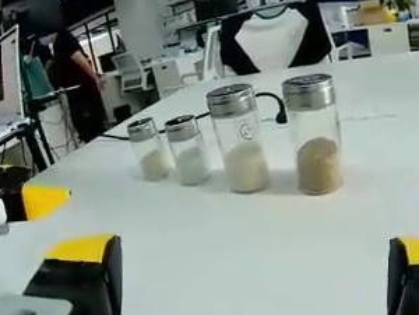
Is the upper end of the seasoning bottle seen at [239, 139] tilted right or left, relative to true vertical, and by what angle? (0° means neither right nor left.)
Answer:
0 degrees
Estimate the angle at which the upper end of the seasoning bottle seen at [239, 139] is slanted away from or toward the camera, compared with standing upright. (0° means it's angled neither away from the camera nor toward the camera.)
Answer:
away by 1 degree
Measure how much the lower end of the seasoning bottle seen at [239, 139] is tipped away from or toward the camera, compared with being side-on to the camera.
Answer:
away by 20 degrees
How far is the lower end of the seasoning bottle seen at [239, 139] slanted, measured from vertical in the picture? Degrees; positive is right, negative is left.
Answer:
14
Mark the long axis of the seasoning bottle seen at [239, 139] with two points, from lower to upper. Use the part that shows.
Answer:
[253, 191] and [226, 85]
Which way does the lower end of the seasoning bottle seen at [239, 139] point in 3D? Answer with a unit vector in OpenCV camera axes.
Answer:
(0.26, 0.89, 0.37)
